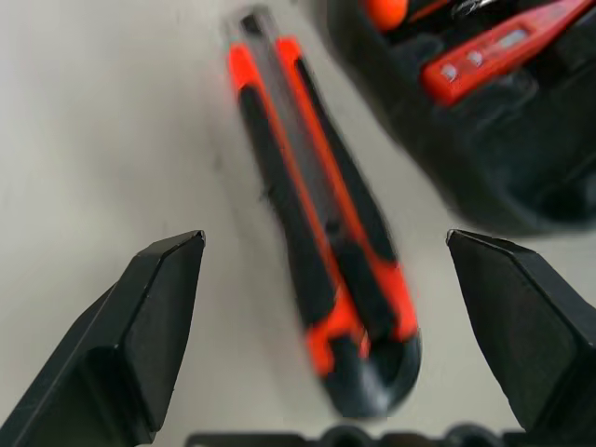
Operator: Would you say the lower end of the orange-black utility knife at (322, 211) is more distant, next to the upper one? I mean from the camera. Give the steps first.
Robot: Ends: lower (393, 412); upper (249, 8)
Axis, upper to lower (right, down, forward): x=0.31, y=0.92, z=-0.23
Result: no
